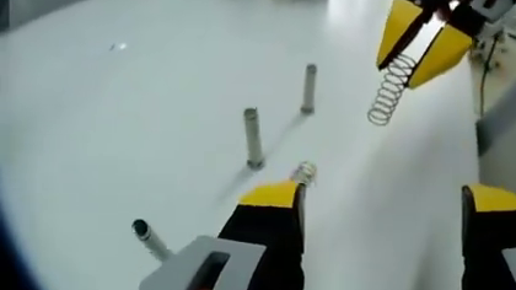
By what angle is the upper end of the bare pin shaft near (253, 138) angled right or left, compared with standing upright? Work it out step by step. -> Ends: upper (250, 108); lower (257, 169)
Axis, lower to upper (right, down, forward): (-0.06, -0.71, -0.70)
Up: (-0.06, -0.73, -0.69)
Result: 0 degrees.
